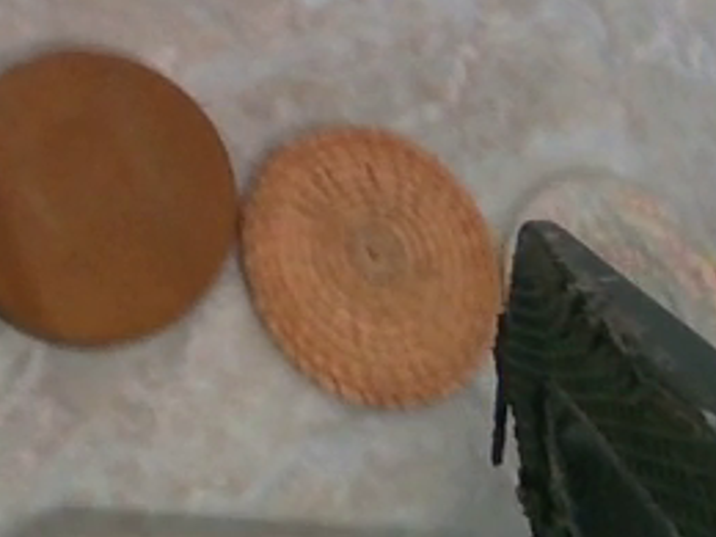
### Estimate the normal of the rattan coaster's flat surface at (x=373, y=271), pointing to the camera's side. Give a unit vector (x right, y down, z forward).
[0.42, -0.29, -0.86]

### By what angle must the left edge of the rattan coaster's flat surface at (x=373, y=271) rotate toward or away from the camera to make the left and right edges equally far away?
Turn it away from the camera by 27 degrees.

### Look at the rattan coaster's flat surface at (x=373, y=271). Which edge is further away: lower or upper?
Upper.

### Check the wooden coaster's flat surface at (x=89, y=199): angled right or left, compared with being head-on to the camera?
Right.

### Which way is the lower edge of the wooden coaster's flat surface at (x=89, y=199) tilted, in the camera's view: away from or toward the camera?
Toward.

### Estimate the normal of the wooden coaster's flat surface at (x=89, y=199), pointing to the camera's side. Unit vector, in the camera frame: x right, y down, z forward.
[0.41, -0.29, -0.86]

